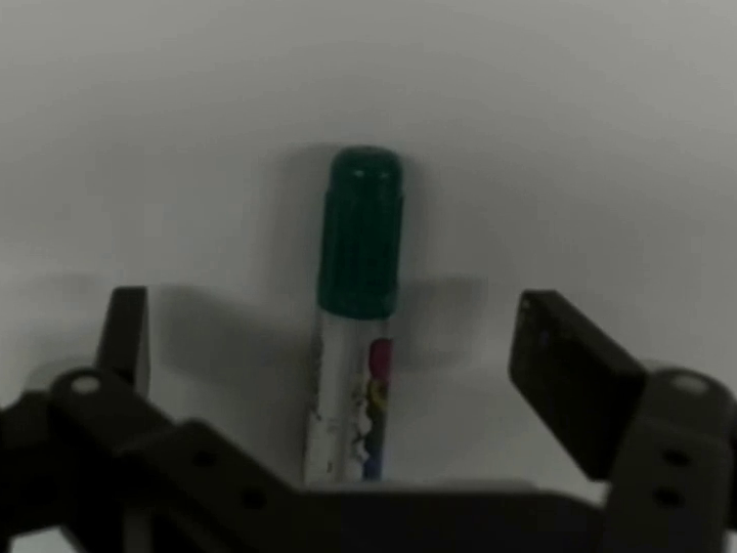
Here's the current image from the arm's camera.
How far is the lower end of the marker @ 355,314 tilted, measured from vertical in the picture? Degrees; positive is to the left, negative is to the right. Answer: 4
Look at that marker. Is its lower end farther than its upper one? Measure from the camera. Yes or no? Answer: yes
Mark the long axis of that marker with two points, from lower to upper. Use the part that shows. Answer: 342,489 and 368,146
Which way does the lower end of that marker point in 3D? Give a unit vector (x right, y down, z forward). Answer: (-0.08, 0.96, 0.26)
